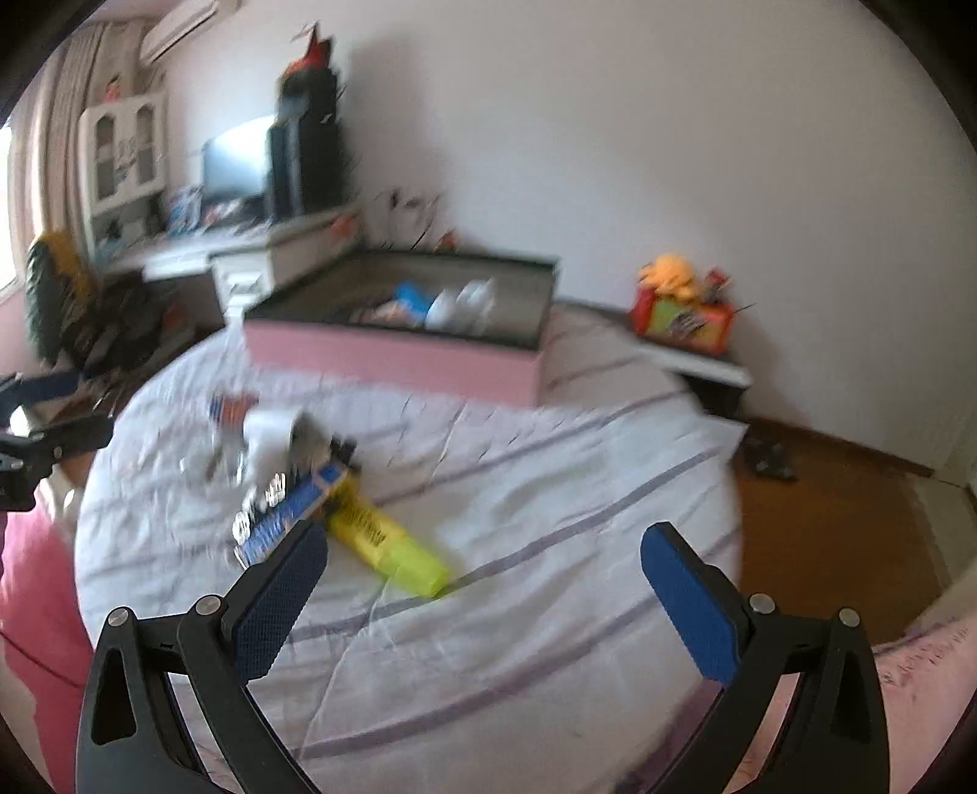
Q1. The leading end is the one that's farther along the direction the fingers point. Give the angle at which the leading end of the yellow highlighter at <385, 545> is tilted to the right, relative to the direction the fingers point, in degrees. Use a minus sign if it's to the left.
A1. -57

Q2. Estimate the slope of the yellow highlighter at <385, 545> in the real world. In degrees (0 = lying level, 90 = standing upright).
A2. 3 degrees

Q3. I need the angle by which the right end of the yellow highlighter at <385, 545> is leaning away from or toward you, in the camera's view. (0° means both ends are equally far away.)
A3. toward me by 27 degrees

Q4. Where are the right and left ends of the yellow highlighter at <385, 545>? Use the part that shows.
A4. <442, 591> and <330, 497>

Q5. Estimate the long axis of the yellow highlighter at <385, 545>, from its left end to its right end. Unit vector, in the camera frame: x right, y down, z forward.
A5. [0.81, 0.41, -0.43]

